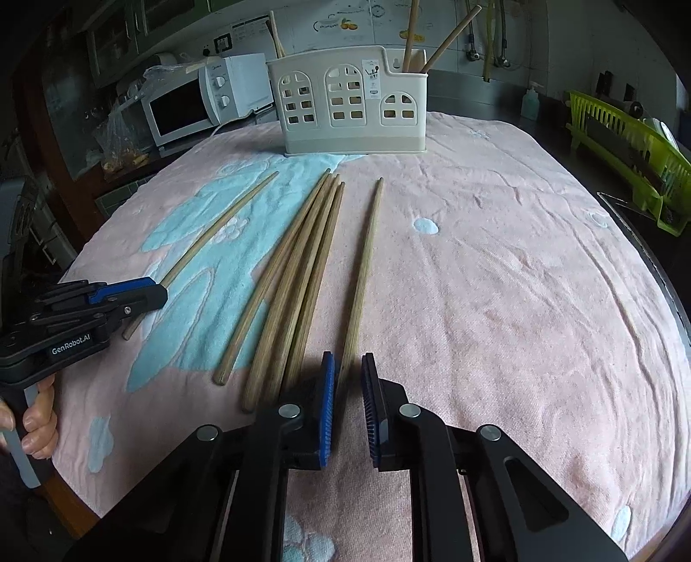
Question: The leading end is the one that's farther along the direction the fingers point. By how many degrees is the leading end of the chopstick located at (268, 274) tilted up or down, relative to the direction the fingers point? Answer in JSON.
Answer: {"direction": "up", "degrees": 37}

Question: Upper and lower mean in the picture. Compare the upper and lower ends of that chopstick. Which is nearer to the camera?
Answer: lower

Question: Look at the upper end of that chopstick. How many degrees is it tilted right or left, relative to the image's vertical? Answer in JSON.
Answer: {"direction": "right", "degrees": 27}

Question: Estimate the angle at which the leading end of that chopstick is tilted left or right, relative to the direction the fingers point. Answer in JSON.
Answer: {"direction": "right", "degrees": 15}

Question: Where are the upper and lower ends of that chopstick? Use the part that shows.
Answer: (329, 169) and (218, 384)

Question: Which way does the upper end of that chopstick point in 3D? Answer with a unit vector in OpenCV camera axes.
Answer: (0.21, -0.74, 0.64)

